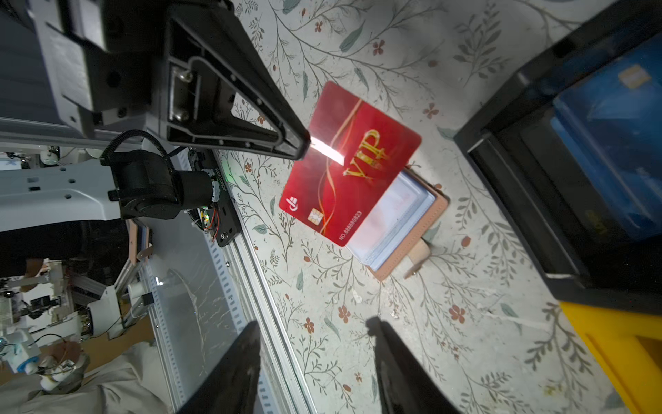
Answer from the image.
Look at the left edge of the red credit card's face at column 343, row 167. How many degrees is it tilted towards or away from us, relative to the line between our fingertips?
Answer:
14 deg away
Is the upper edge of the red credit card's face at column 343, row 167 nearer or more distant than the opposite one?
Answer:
Nearer
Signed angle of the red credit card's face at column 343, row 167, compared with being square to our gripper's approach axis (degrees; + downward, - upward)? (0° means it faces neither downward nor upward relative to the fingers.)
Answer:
3
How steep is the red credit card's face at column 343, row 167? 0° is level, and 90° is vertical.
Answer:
31 deg
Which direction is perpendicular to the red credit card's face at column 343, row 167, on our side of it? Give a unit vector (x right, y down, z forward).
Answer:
[-0.22, 0.49, -0.84]
